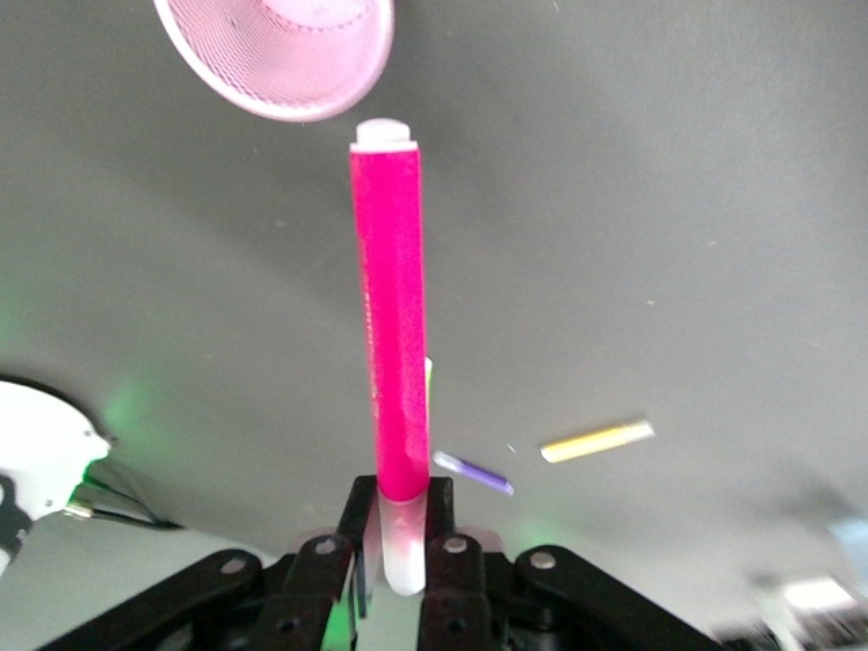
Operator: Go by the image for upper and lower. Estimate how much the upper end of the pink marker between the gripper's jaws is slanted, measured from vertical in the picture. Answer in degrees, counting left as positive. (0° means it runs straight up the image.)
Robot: 3
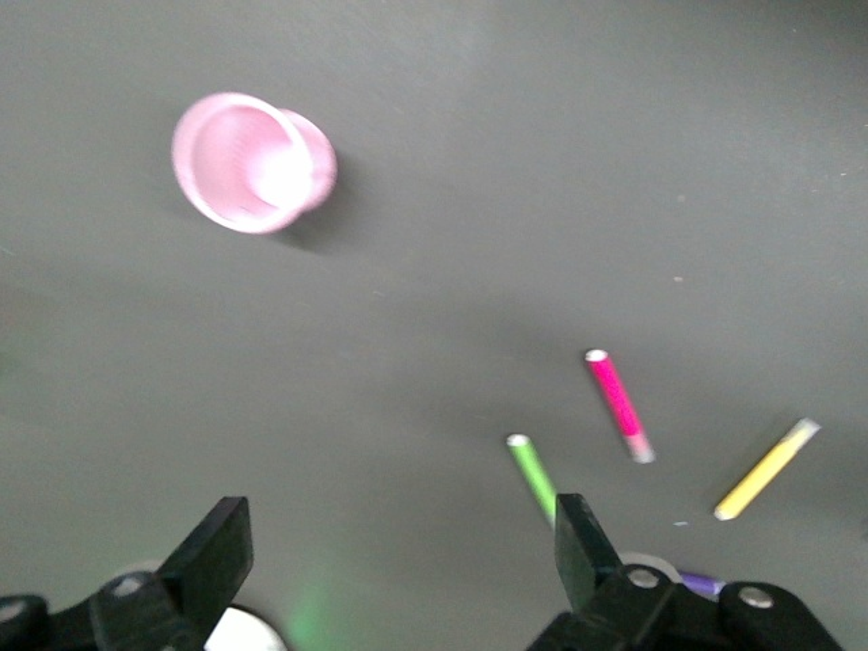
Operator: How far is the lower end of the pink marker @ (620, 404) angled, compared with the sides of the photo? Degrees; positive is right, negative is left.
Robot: 25
